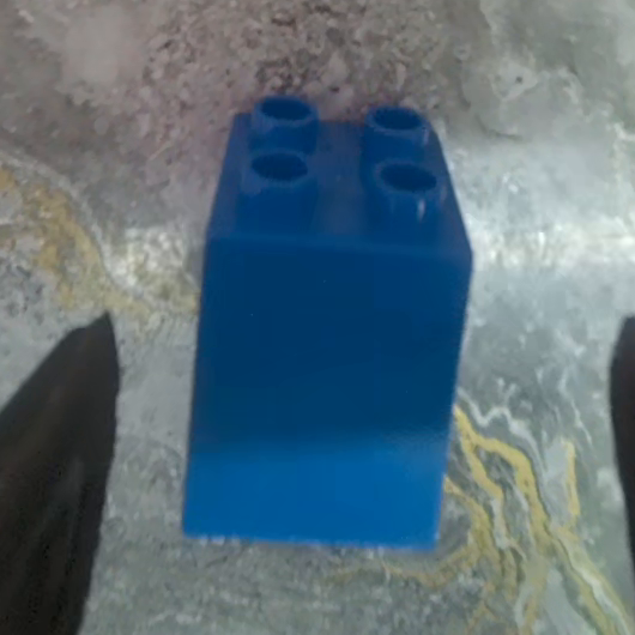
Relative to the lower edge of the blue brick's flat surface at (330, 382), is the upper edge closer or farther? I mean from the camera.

Closer

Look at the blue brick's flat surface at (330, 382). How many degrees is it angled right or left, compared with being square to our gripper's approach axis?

Right by 1 degree

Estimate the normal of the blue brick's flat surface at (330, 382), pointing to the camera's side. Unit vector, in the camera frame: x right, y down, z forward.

(-0.01, 0.58, -0.81)

